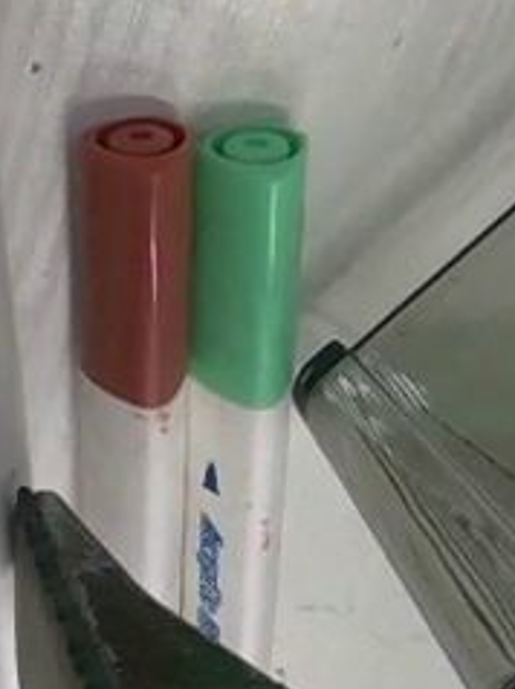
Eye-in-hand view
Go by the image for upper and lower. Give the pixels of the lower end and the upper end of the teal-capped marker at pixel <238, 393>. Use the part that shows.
<226, 661> and <250, 126>

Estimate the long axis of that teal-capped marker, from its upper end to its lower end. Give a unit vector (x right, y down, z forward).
[-0.04, 0.81, 0.58]

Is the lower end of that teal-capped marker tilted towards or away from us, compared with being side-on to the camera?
Away.

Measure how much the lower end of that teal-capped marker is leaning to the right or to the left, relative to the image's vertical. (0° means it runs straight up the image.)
Left by 3°.

